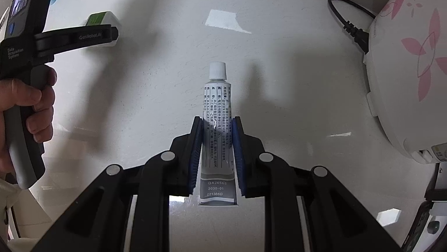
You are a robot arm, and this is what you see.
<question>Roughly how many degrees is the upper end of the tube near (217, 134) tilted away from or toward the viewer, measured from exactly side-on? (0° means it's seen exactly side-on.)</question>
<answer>0°.</answer>
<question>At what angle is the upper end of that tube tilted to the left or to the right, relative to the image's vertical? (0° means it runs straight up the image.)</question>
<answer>0°.</answer>
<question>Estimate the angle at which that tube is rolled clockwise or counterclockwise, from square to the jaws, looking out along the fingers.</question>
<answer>0°.</answer>
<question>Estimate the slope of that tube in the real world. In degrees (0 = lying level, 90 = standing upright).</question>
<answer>3°.</answer>
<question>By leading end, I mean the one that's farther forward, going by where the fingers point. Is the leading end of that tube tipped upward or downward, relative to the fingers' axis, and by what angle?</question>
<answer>Upward by 58°.</answer>
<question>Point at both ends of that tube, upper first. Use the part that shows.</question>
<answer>(218, 61) and (217, 206)</answer>
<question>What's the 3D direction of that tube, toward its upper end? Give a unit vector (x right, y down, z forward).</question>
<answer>(0.00, -1.00, 0.04)</answer>
